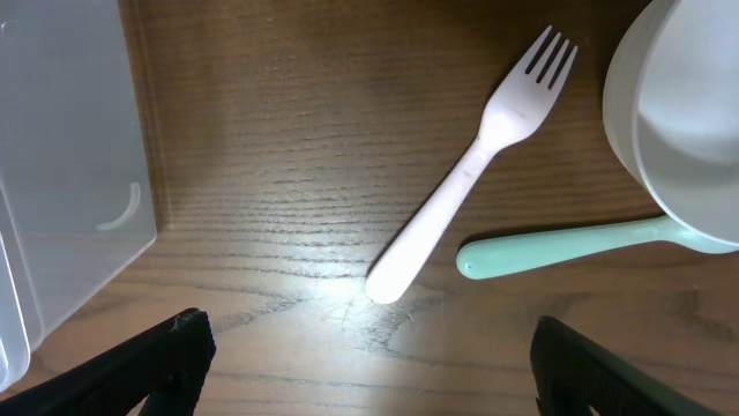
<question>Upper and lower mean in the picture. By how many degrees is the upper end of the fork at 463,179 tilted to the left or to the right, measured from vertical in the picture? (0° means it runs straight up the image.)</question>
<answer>37° right</answer>
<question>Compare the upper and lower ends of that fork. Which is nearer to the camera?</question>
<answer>Upper</answer>
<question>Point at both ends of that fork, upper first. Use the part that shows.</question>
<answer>569,37 and 372,299</answer>
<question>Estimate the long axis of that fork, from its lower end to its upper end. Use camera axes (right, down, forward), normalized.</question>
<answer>[0.51, -0.77, -0.37]</answer>
